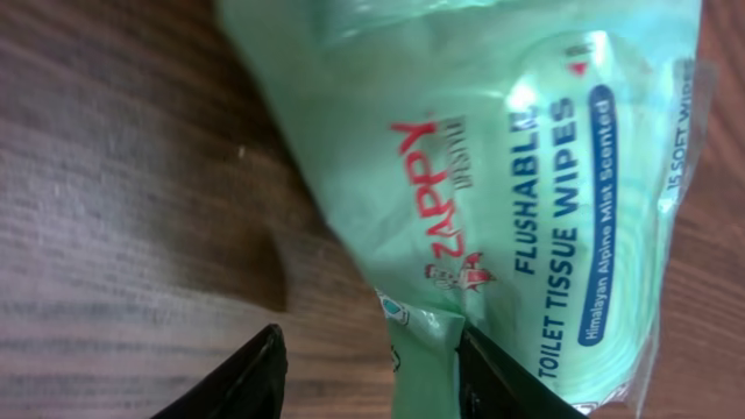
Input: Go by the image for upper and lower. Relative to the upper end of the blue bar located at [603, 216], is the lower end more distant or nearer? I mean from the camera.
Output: More distant.
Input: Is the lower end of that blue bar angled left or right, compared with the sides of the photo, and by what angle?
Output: Left by 2°.
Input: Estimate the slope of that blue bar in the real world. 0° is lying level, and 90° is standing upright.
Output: 15°.
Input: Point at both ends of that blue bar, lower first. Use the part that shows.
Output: [598, 348] and [608, 85]
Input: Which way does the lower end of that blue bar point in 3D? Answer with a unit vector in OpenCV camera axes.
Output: [0.13, 0.95, 0.28]
